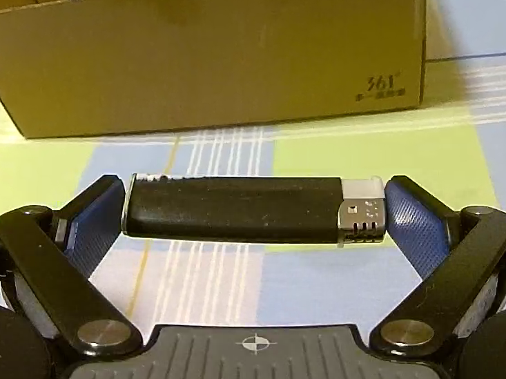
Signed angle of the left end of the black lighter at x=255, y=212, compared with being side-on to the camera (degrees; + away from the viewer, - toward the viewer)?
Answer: 2
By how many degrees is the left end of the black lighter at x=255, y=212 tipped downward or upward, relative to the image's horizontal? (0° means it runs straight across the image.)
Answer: upward by 1 degree
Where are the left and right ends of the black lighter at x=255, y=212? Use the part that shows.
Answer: x=124, y=206 and x=387, y=210
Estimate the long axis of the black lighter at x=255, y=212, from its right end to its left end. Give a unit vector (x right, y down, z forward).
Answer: x=-1.00, y=-0.02, z=0.04
